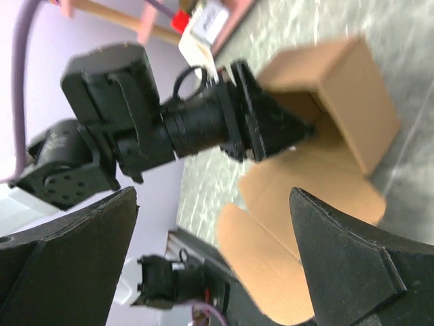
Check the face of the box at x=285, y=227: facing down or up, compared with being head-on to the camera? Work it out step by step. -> Normal (right, down, forward): [-0.71, -0.50, -0.50]
Result: up
